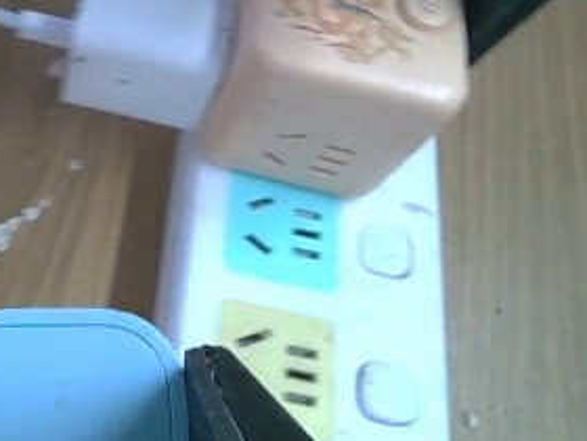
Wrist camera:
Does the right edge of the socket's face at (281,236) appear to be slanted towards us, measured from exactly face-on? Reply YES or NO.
NO
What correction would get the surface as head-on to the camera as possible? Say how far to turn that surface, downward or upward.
turn it 23 degrees downward
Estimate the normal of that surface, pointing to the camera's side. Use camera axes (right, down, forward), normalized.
x=0.35, y=-0.39, z=-0.85
